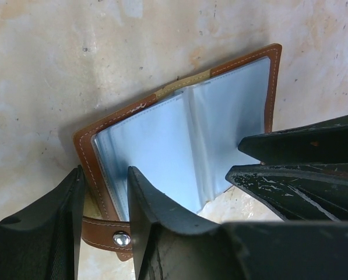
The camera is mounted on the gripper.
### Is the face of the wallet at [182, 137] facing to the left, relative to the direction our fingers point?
Nope.

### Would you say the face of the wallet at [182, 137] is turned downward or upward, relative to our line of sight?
Down.

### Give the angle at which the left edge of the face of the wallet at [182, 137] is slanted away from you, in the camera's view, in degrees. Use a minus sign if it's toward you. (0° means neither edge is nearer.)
-42

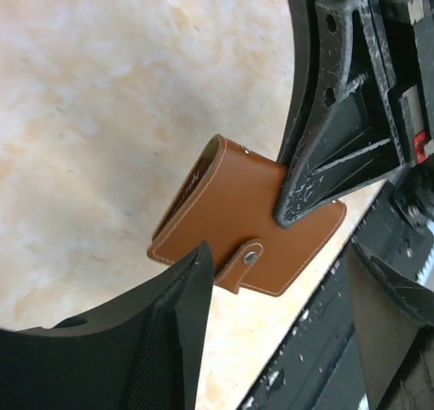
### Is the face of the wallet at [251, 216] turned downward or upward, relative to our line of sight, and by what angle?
34 degrees down.

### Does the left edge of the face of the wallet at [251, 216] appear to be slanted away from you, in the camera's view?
Nope.

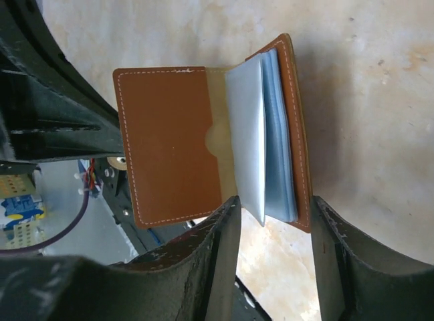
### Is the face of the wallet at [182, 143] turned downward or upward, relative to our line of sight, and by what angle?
0 degrees.

